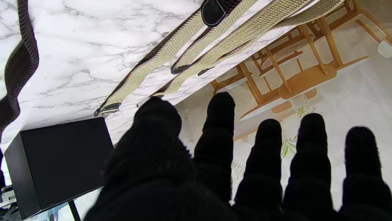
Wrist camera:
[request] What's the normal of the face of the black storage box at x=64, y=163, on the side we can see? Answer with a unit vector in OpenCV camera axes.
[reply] [0.61, -0.38, -0.70]
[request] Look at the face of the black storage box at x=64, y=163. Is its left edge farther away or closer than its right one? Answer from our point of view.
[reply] closer
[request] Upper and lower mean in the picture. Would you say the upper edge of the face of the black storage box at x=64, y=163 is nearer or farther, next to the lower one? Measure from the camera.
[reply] farther
